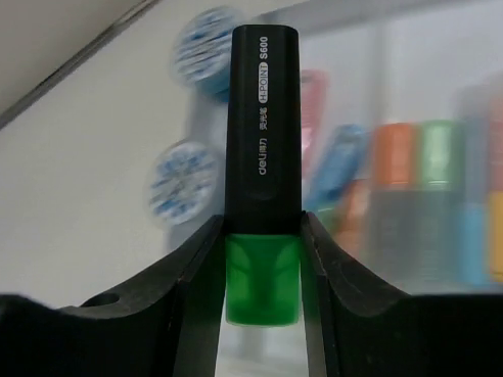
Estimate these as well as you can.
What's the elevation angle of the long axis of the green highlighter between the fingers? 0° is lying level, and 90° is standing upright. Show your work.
Ends: upper (264, 24); lower (259, 325)
Axis, lower to upper (right, down, forward): (0.02, -0.98, 0.20)
Up: (-0.57, -0.24, -0.78)
Result: 4°
